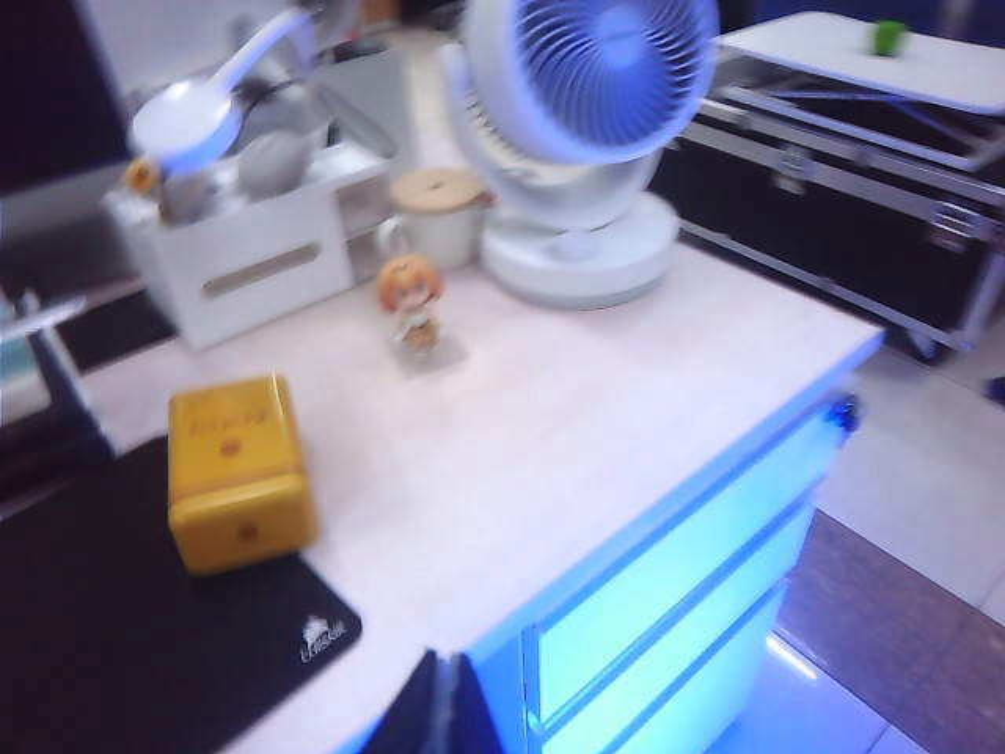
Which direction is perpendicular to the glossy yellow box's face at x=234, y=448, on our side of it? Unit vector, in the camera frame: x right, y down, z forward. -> [-0.01, -0.80, -0.60]
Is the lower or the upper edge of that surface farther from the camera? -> upper
